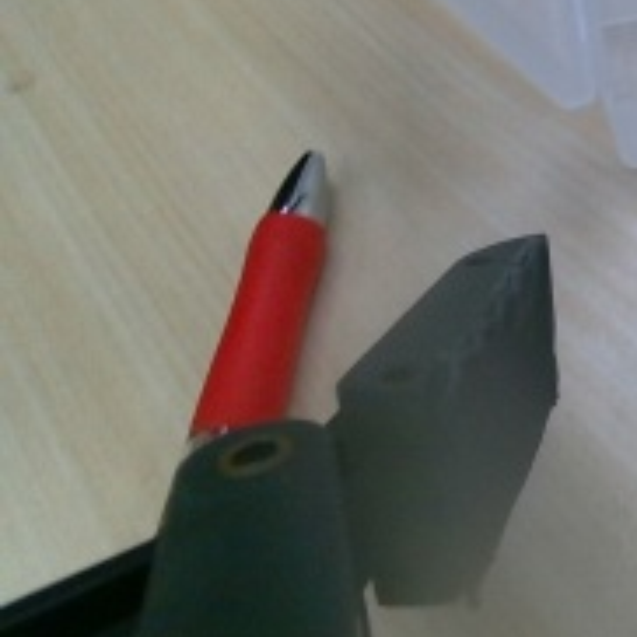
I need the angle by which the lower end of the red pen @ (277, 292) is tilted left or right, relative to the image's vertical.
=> 16° left.
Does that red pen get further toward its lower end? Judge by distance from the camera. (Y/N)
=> N
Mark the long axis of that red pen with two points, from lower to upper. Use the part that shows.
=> (234, 440) and (317, 153)
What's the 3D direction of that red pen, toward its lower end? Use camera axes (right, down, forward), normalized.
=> x=-0.18, y=0.90, z=-0.40
